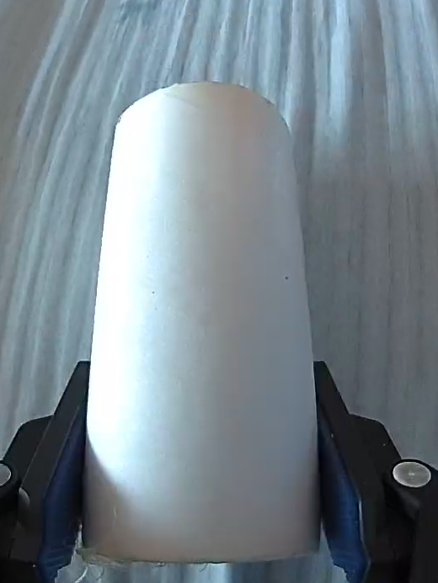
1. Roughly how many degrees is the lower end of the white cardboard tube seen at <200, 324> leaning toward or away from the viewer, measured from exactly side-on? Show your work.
Ends: lower <200, 563>; upper <201, 84>
Axis, upper to lower (right, down, forward): x=0.01, y=0.91, z=-0.41
Result: toward the viewer by 26°
